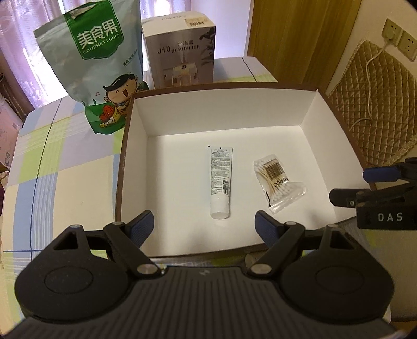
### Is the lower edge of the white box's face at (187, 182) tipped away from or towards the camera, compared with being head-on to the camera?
towards the camera

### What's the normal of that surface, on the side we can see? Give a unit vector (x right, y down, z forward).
x=0.01, y=-0.48, z=-0.88

